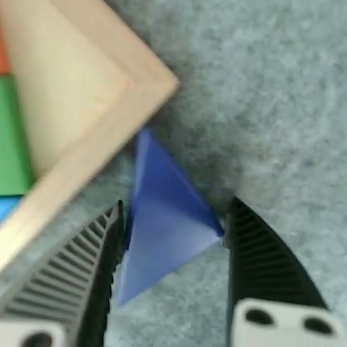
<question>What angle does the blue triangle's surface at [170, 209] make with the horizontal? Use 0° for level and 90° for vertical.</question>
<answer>2°</answer>
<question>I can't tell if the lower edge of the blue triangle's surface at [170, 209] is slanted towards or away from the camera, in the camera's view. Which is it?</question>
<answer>away</answer>
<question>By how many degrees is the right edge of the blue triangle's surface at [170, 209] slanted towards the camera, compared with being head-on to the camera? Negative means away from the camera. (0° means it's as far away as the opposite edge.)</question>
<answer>-3</answer>
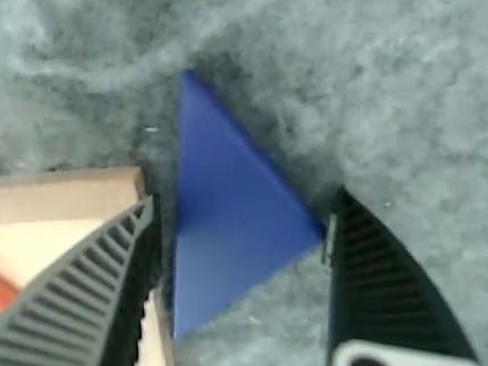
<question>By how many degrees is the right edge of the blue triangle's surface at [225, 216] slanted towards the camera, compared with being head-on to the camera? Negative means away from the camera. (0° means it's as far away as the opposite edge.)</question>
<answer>4</answer>
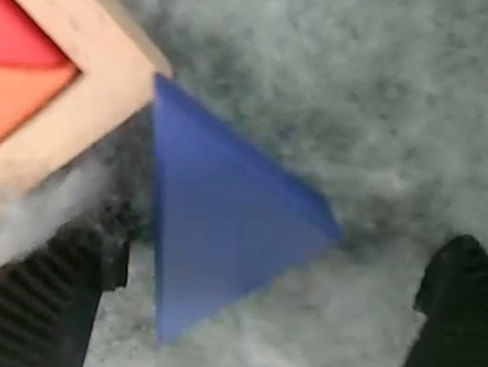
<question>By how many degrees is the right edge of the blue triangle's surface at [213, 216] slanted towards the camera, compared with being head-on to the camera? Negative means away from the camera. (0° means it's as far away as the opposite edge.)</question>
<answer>-4</answer>
